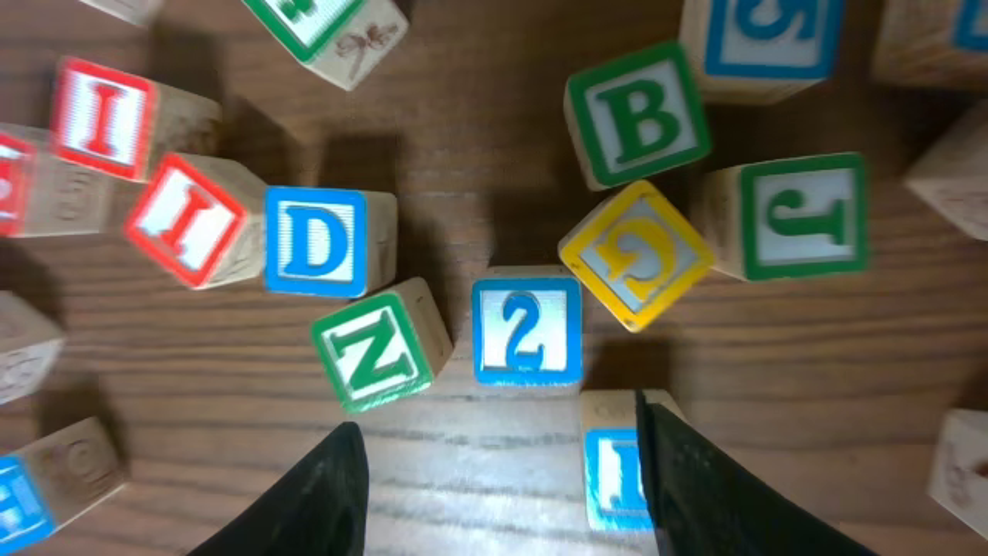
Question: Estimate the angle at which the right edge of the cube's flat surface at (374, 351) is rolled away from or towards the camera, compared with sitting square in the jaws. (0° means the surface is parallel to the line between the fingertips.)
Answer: Towards by 5°.

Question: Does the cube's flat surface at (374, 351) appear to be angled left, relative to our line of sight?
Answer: Yes.

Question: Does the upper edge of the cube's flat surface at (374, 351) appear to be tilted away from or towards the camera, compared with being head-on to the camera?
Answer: Towards.

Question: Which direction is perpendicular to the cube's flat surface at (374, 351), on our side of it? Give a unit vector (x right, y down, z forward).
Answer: [-0.09, 0.14, -0.99]

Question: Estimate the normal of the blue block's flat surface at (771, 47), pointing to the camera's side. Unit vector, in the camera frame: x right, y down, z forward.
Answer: [-0.12, 0.12, -0.98]

